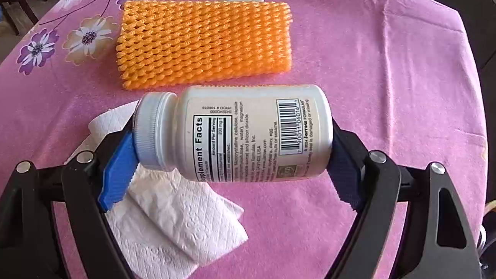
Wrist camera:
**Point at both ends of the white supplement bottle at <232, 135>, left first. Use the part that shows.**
<132, 123> and <333, 136>

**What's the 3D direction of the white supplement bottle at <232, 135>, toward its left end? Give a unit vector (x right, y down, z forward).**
x=-1.00, y=-0.06, z=0.00

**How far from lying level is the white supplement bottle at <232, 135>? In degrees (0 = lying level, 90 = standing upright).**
1°

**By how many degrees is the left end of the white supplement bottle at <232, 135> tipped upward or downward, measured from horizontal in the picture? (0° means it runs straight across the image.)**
upward by 4°

